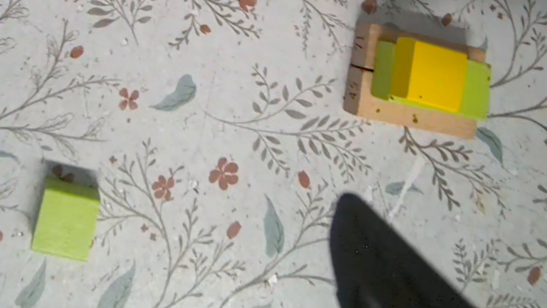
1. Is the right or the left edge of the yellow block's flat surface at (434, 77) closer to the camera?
Left
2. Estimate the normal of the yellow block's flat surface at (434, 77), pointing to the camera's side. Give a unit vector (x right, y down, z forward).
[0.38, 0.25, -0.89]
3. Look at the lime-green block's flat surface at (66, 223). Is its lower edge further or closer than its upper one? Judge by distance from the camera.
Further
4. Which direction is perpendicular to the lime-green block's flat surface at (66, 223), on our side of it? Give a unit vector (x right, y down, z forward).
[0.40, 0.25, -0.88]
